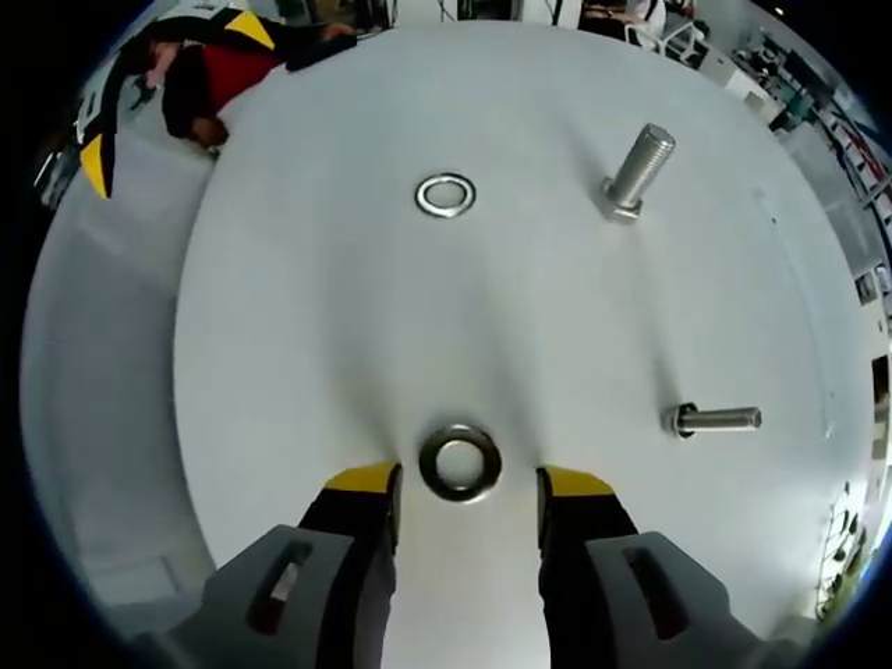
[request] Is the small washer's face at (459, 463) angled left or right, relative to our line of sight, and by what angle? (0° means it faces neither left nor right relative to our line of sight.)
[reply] Left by 1 degree
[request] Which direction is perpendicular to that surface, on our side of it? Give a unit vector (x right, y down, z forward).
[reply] [-0.06, -0.26, -0.96]
